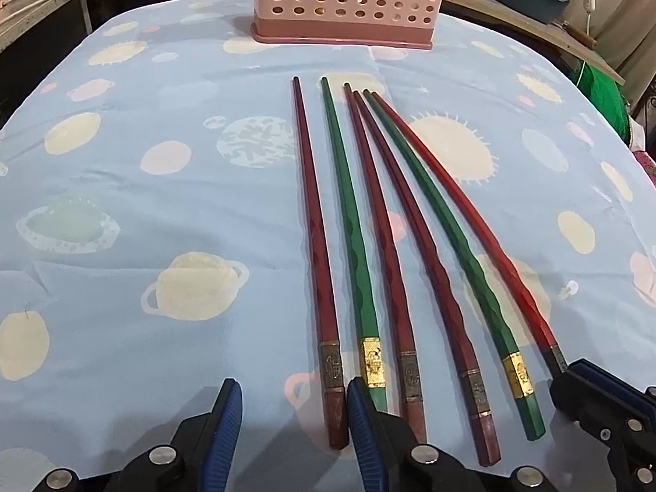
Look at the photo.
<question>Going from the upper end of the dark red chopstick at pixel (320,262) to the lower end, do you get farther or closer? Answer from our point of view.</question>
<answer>closer</answer>
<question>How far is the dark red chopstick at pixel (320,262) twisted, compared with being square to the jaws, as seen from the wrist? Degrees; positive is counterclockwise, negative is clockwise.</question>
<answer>5</answer>
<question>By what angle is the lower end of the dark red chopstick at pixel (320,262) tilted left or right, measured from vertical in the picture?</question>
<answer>right by 7°</answer>
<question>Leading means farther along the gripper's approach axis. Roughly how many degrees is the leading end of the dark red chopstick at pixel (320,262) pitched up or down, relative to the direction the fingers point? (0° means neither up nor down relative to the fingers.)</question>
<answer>up by 47°</answer>
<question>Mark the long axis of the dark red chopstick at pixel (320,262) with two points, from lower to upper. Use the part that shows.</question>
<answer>(339,449) and (294,77)</answer>
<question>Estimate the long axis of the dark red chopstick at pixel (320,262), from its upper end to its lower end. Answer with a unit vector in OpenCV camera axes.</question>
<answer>(0.11, 0.82, -0.57)</answer>
